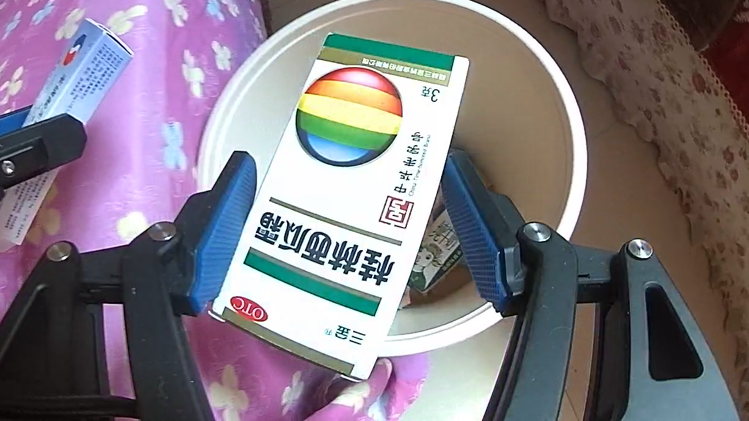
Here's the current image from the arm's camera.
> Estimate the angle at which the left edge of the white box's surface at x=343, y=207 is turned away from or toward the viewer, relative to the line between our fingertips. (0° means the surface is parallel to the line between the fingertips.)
Away by 10°
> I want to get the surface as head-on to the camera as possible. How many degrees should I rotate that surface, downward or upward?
Turn it down by 9°
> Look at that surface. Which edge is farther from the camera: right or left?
Left
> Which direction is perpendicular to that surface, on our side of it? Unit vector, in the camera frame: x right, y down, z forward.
(-0.10, -0.15, -0.98)
